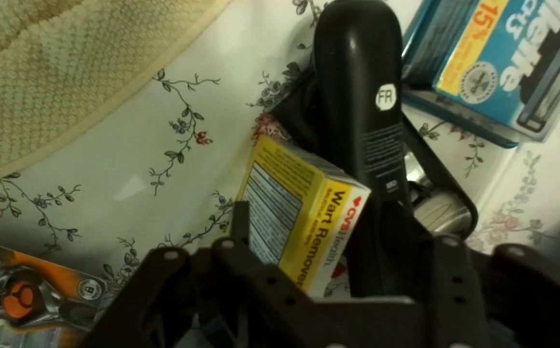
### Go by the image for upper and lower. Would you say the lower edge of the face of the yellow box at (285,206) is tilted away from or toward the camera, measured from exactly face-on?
toward the camera

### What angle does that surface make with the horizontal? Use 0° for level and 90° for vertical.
71°

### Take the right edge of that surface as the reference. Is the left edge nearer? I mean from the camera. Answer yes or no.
no

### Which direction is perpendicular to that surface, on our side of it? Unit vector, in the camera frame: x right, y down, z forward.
x=-0.83, y=-0.18, z=-0.53

